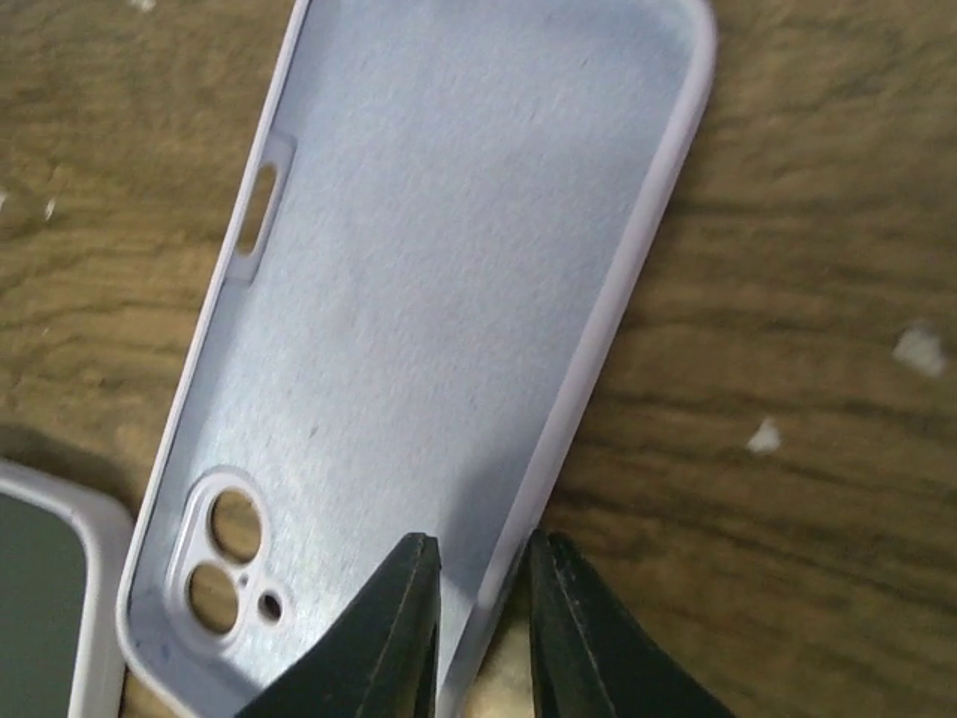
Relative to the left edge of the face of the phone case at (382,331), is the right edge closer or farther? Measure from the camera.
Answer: closer
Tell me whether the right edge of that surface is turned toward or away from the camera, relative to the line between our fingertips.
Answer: toward the camera
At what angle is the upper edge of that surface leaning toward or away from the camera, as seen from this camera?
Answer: 4° away from the camera
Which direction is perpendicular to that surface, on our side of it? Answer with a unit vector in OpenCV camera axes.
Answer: [-0.39, -0.01, -0.92]
